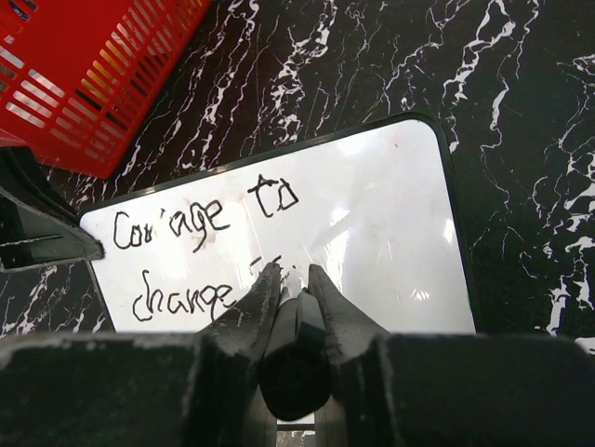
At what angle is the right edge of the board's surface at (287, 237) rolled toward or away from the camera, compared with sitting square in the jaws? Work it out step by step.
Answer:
Normal (right, down, forward): x=-0.30, y=0.19, z=-0.93
Line between the fingertips: x=1.00, y=-0.01, z=-0.01
Result: Toward the camera by 17°
